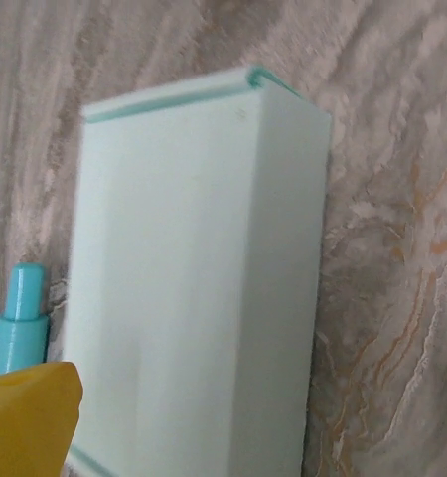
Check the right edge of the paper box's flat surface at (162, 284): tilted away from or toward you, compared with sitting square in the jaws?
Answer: Toward
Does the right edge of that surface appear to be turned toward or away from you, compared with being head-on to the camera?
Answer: Toward
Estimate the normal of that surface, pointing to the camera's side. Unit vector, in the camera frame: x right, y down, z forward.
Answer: (-0.67, -0.04, -0.74)
